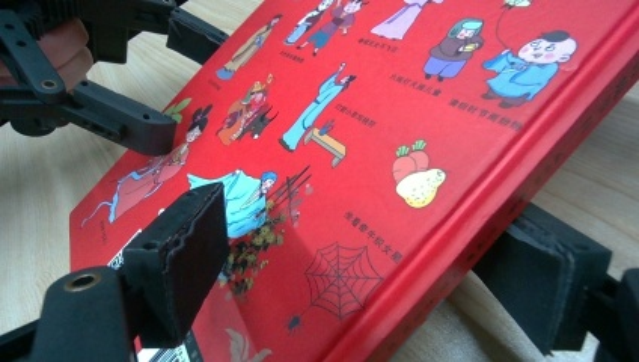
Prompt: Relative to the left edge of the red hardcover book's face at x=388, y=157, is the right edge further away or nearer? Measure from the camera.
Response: nearer

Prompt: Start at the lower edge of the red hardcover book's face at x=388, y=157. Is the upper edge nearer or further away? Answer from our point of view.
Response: further away

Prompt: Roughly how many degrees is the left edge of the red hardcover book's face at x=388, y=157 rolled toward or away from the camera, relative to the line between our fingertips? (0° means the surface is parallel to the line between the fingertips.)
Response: 29 degrees away

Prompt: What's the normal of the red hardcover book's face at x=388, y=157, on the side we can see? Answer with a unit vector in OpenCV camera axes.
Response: [-0.47, -0.47, -0.75]

